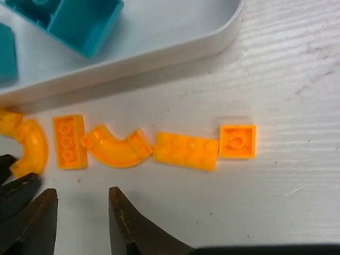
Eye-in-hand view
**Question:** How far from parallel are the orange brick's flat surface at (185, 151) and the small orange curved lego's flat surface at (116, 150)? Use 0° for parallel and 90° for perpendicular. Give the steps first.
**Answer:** Normal (right, down, forward): x=-0.14, y=0.04, z=-0.99
Other normal: x=-0.18, y=0.07, z=-0.98
Result: 3 deg

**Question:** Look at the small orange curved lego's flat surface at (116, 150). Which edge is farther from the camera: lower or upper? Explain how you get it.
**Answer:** Normal (right, down, forward): x=-0.18, y=0.07, z=-0.98
Result: the lower edge

